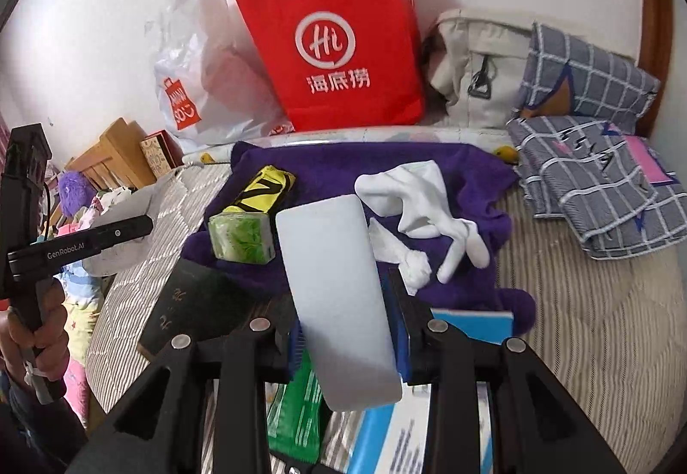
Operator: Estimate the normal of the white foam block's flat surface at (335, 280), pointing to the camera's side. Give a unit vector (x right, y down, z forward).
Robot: [-0.06, -0.10, -0.99]
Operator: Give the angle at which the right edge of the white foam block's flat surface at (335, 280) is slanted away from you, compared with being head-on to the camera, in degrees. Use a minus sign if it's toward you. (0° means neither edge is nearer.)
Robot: -5
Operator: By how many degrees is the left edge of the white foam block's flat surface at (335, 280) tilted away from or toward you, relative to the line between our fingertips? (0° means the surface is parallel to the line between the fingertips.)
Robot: 2 degrees away from me
